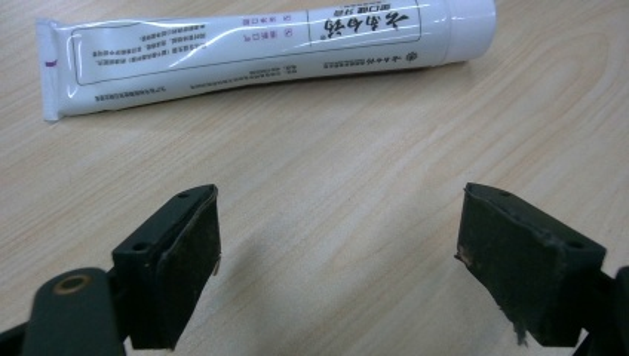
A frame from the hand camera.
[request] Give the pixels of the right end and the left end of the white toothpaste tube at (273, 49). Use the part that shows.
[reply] (495, 27) and (25, 76)
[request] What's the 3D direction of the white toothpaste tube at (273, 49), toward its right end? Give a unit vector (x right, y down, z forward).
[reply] [1.00, -0.08, -0.05]
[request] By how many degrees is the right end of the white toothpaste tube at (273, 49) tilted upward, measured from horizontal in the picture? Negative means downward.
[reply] 6
